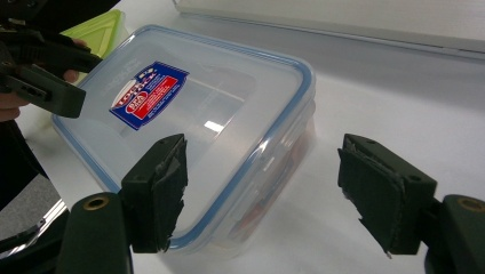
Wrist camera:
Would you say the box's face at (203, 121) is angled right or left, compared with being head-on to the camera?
left
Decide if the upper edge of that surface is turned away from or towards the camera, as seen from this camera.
away from the camera
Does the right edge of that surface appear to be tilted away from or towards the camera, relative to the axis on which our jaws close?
towards the camera
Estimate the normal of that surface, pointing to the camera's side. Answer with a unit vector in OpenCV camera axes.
x=-0.30, y=-0.50, z=-0.81
